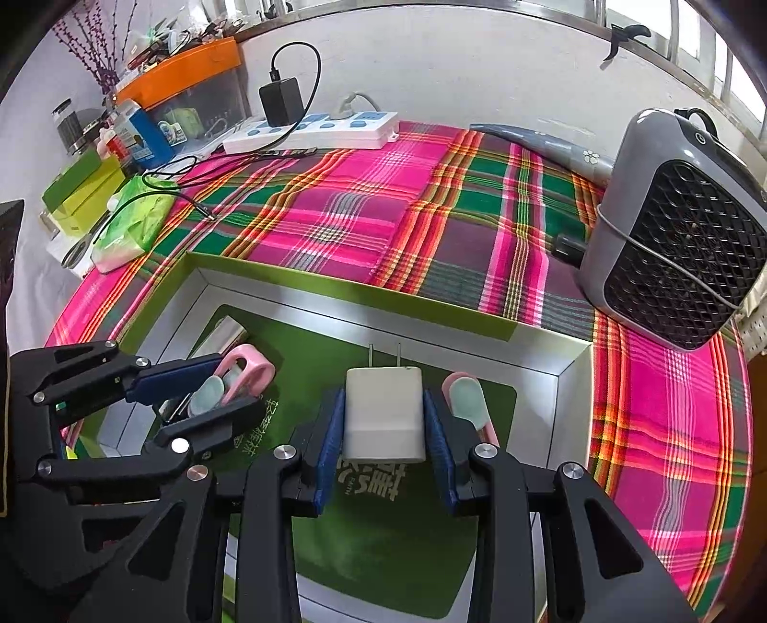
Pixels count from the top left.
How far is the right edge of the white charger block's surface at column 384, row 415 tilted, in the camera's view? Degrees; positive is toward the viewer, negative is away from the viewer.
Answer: 5
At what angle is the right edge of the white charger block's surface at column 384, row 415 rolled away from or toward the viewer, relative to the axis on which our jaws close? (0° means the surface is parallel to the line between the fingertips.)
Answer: Toward by 6°.
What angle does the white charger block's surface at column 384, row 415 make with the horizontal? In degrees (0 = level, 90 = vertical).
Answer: 3°.
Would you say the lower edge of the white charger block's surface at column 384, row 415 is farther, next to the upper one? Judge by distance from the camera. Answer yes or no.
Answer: No.
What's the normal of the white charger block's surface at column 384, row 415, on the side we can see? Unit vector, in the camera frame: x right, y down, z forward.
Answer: (-0.09, -0.53, -0.84)
